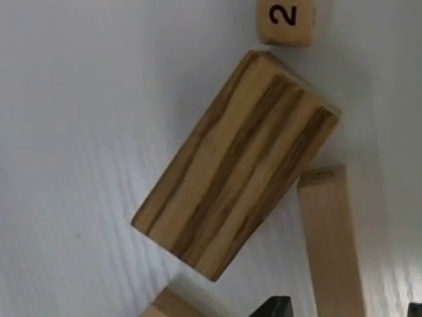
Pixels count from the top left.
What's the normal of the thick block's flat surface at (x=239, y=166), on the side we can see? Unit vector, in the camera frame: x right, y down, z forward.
x=-0.22, y=0.18, z=-0.96
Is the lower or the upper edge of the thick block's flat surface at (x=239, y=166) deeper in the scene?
Lower.
